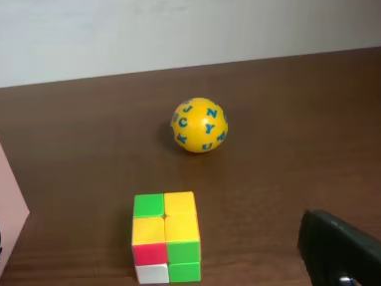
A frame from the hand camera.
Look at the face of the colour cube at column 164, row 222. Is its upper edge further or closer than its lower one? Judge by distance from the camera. further
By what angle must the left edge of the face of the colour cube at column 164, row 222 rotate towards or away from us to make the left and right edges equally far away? turn it 6 degrees towards us
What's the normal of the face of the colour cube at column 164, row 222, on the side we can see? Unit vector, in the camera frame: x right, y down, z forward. [-0.03, -0.80, -0.59]
